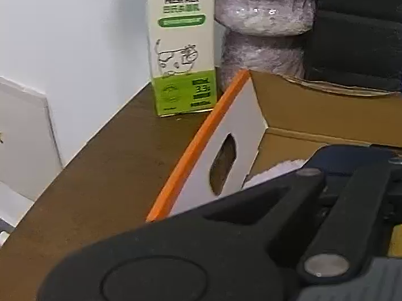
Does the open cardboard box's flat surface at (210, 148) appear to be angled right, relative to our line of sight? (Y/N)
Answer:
Y
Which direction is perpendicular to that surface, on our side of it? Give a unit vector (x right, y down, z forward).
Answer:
x=0.88, y=-0.07, z=-0.48
